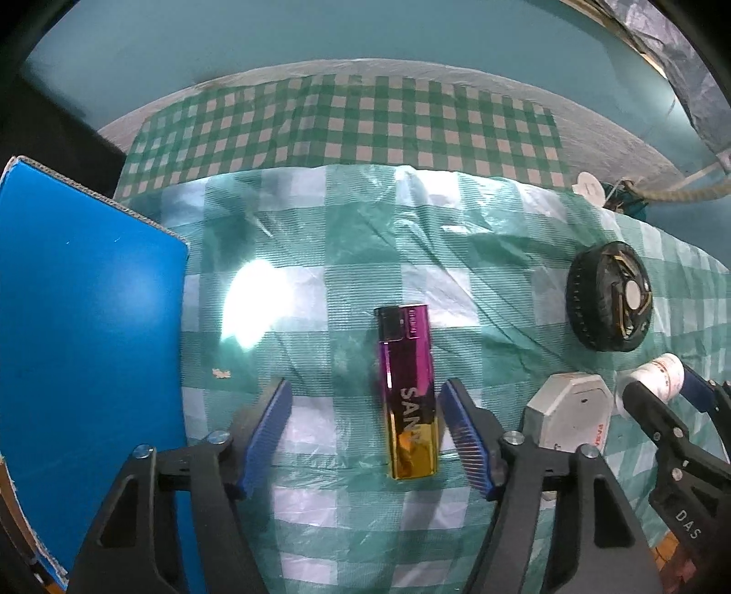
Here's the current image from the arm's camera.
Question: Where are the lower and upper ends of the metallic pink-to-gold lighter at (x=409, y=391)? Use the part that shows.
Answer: (x=417, y=478) and (x=398, y=304)

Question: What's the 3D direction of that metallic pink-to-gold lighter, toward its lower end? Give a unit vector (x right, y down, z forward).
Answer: (0.13, 0.99, -0.11)

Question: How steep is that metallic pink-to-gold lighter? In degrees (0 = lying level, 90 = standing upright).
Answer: 0°

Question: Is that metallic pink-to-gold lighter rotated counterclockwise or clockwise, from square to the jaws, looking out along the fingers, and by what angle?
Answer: counterclockwise by 8°

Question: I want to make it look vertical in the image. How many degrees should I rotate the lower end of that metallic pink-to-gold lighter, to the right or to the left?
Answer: turn it to the left by 6°

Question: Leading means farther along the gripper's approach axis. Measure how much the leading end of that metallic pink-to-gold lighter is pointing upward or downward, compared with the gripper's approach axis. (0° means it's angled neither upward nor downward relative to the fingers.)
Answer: upward by 71°

